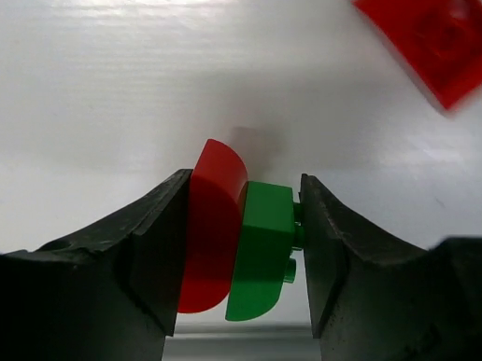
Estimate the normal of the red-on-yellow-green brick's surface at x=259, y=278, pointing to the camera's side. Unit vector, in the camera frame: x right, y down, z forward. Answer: [-0.02, 0.48, -0.88]
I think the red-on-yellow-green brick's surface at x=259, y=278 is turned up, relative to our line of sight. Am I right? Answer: No
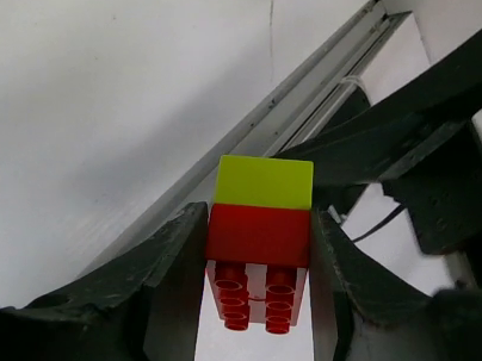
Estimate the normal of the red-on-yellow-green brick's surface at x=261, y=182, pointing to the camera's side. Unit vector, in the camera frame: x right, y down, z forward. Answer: [-0.04, -0.49, -0.87]
